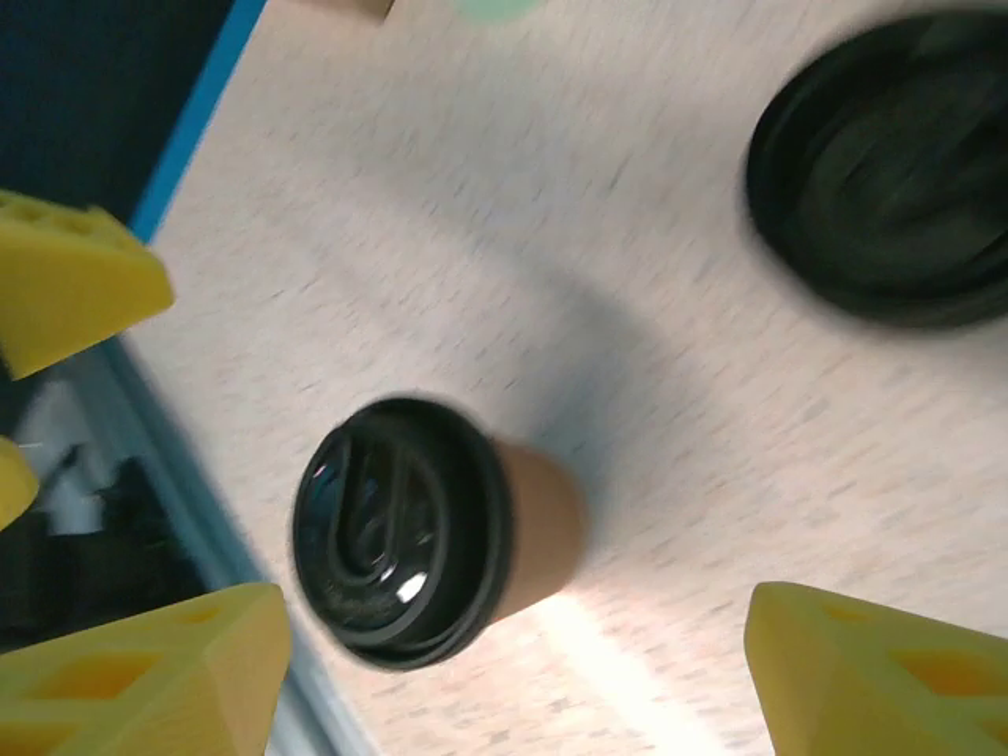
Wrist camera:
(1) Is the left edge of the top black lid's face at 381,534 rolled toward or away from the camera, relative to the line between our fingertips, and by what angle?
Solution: 32 deg away.
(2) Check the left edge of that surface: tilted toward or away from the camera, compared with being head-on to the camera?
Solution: Away.
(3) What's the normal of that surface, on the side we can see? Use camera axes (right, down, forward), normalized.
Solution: (-0.55, -0.19, -0.82)
